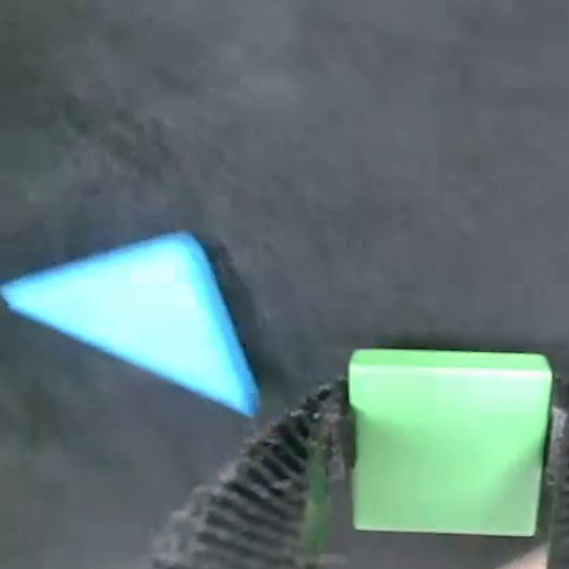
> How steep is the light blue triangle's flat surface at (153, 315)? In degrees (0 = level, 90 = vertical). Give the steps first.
Normal (right, down, forward): x=-0.20, y=0.37, z=-0.91
Up: x=-0.19, y=0.36, z=-0.91
Result: 1 deg
